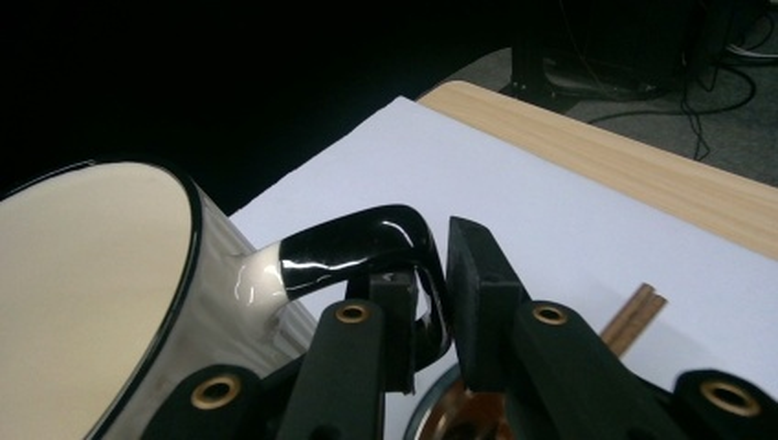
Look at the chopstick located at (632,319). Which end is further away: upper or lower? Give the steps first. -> Ends: lower (607,348); upper (657,289)
Axis, upper to lower (right, down, forward): [-0.75, 0.59, -0.30]
Result: upper
